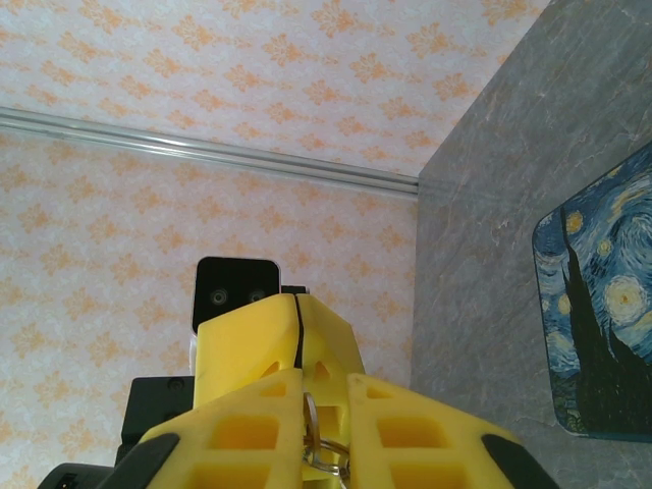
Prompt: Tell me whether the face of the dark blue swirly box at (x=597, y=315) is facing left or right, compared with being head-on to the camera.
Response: left

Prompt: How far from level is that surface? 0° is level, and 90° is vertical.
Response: 1 deg

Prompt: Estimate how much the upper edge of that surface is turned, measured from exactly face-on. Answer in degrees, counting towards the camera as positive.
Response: -6

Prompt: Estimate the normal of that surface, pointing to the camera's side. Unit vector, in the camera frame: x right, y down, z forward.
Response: x=-0.99, y=-0.14, z=-0.10

